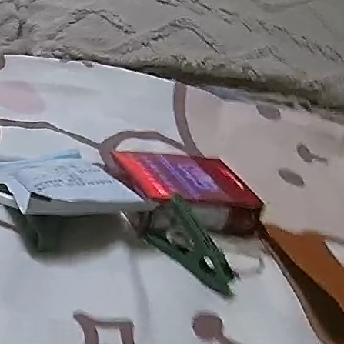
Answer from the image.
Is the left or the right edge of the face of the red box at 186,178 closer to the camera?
The left edge.

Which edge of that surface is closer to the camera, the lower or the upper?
The lower edge.

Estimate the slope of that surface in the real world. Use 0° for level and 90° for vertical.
4°.

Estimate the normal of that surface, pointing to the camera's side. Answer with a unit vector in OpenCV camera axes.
(0.27, -0.88, -0.39)

